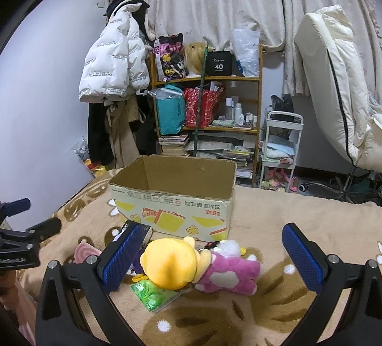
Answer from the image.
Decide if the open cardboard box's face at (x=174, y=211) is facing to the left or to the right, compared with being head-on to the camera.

Left

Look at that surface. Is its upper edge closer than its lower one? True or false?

True

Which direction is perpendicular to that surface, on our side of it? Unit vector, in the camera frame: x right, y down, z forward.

(-0.29, 0.50, -0.82)

